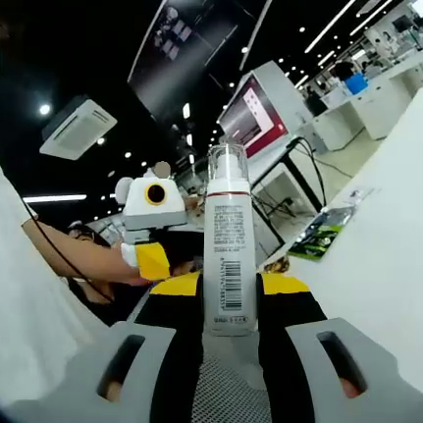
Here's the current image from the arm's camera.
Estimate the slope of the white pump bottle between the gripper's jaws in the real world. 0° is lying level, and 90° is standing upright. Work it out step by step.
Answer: Ends: upper (x=228, y=141); lower (x=230, y=336)
Axis, lower to upper (right, down, forward): [0.02, -0.94, 0.34]
Up: [-0.60, -0.79, -0.13]
Result: 43 deg.
